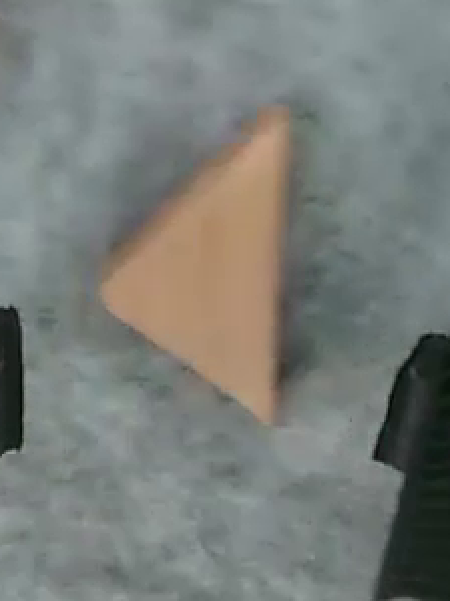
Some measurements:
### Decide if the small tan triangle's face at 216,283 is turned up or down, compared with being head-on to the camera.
Down.

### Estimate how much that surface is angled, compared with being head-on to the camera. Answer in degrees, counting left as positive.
-8

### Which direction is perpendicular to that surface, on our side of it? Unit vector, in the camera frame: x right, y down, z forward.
[0.12, 0.51, -0.85]

